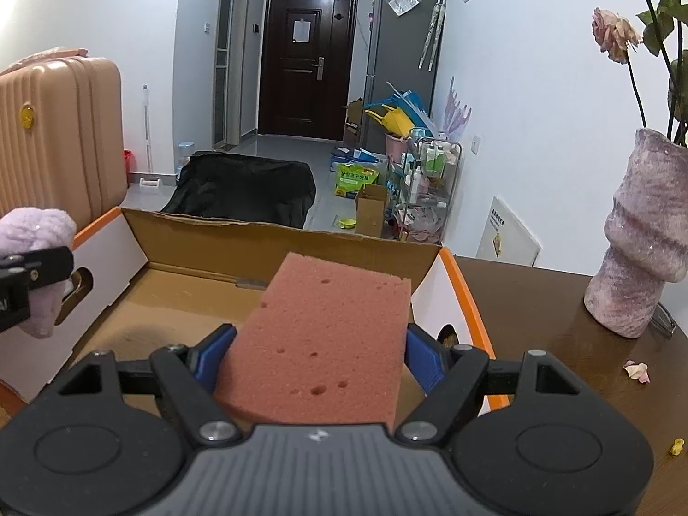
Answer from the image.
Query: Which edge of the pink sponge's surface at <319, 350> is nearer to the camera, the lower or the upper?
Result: lower
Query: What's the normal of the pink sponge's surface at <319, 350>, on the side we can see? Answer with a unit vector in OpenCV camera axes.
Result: (0.11, -0.81, -0.57)
